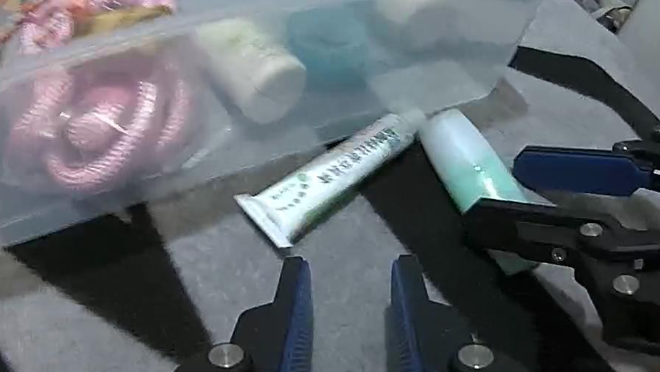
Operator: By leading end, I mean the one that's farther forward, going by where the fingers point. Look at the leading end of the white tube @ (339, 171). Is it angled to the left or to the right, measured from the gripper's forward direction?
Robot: Right.
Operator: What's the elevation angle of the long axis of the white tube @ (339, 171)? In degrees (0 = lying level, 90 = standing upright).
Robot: 1°.
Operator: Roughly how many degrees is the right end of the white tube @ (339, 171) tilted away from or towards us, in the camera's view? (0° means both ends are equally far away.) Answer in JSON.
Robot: {"direction": "away", "degrees": 31}
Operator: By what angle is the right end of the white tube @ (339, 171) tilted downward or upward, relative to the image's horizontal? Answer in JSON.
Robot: {"direction": "up", "degrees": 36}
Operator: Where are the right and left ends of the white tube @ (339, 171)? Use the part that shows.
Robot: (422, 112) and (257, 231)
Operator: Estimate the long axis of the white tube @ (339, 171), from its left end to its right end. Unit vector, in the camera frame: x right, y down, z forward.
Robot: x=0.72, y=-0.52, z=0.46
